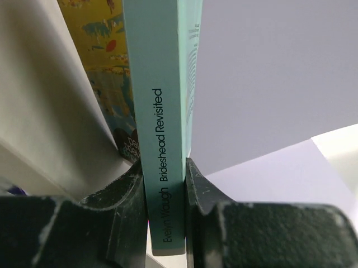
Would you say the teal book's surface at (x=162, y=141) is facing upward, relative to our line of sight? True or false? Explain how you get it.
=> Normal (right, down, forward): (0.04, 0.44, -0.90)
Result: false
